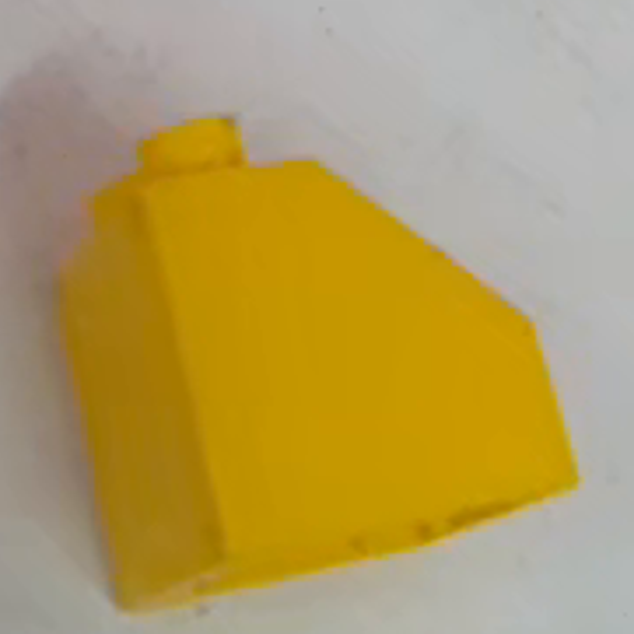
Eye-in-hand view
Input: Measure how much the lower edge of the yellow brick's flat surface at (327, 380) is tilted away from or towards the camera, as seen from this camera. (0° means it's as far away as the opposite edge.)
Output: Towards the camera by 13°.
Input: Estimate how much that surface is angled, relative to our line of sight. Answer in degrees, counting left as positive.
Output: -19
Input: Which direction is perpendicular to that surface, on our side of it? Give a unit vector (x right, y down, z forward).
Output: x=0.32, y=-0.24, z=-0.92
